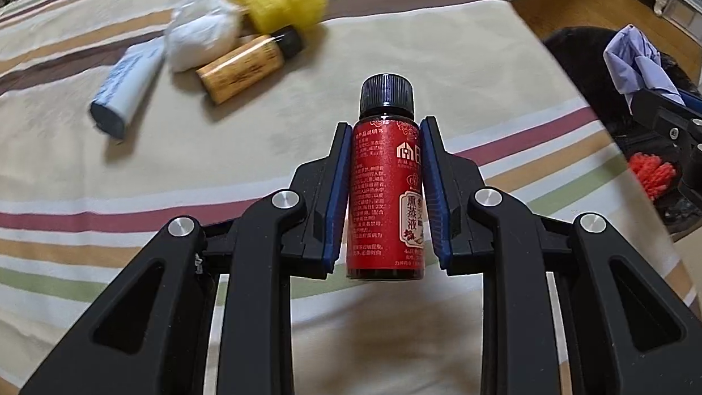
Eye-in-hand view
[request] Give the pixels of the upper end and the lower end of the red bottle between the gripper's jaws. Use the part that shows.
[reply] (386, 74) and (382, 280)
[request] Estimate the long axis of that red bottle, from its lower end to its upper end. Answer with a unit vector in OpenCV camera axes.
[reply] (0.06, -0.98, 0.19)
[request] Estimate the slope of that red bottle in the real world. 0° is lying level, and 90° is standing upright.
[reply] 11°
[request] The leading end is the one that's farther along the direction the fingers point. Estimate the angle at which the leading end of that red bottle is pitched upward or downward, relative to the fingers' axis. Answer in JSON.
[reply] {"direction": "up", "degrees": 39}
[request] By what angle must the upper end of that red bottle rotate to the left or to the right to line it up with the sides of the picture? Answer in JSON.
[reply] {"turn": "left", "degrees": 1}
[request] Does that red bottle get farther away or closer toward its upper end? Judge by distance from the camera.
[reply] farther away
